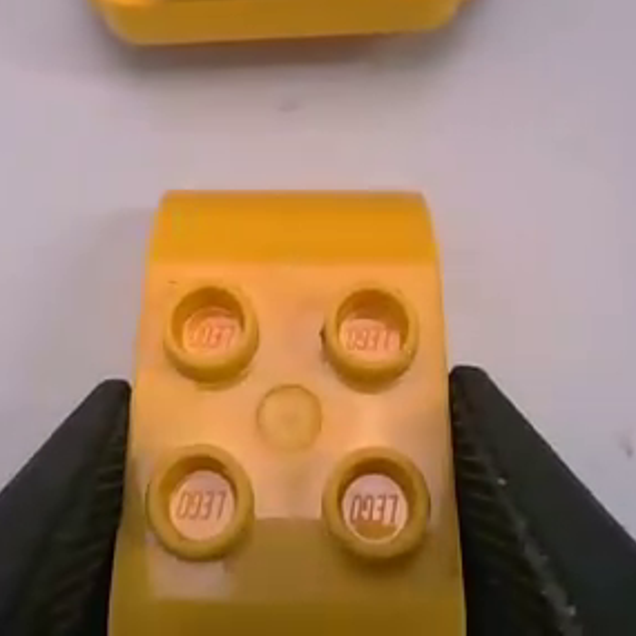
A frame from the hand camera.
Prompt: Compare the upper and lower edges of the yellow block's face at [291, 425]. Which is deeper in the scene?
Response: The upper edge

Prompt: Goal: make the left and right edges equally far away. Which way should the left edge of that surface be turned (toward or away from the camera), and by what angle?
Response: Turn it 2° toward the camera

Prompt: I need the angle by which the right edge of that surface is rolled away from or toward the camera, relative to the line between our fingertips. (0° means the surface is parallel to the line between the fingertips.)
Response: 2° toward the camera

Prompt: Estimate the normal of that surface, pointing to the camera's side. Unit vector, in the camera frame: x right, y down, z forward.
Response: x=-0.01, y=-0.27, z=-0.96

